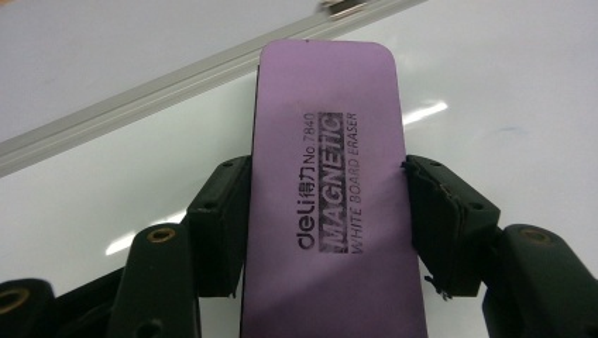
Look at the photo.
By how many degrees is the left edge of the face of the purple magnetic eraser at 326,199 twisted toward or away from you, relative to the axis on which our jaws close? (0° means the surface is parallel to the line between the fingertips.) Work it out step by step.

Normal (right, down, forward): [0.03, -0.35, -0.94]
Line between the fingertips: [1.00, 0.01, 0.00]
Result: toward me by 1 degree

